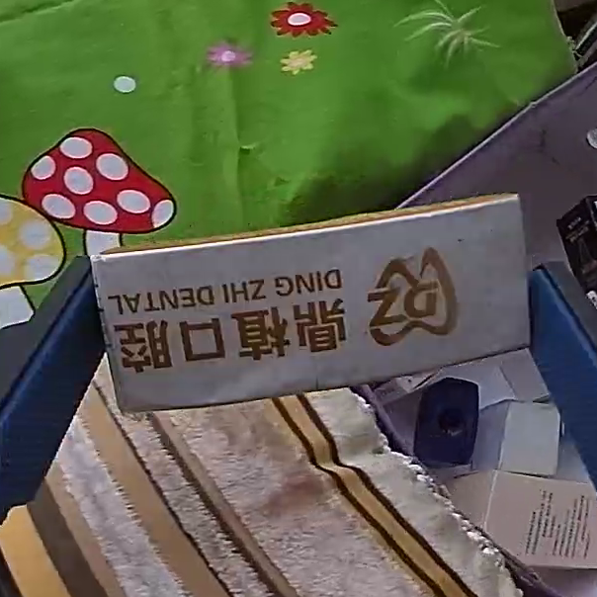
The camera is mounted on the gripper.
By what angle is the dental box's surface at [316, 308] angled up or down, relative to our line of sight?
11° down
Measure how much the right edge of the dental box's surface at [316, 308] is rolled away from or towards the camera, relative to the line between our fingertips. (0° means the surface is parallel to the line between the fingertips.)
4° away from the camera
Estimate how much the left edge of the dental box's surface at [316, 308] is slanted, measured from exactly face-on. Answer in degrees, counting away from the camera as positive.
-5
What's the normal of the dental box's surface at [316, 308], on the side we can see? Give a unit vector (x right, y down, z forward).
[0.05, 0.18, -0.98]
